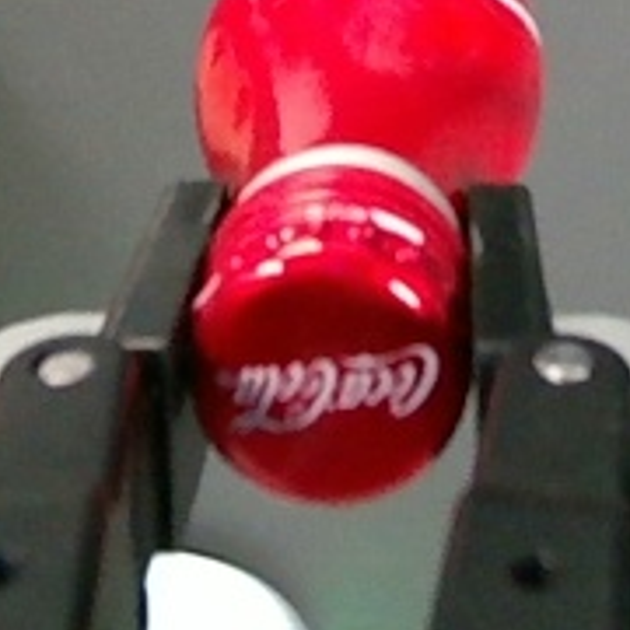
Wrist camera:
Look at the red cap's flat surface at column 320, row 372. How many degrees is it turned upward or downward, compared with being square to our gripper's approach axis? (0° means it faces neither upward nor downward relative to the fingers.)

2° down

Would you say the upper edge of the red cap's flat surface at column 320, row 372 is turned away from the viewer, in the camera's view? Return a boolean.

false

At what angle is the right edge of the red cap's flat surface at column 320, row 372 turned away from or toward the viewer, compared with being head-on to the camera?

6° toward

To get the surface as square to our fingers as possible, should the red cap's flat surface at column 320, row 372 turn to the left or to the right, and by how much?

turn it 1° right

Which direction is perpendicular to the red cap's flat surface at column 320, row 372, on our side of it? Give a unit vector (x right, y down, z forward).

(-0.09, 0.51, -0.86)

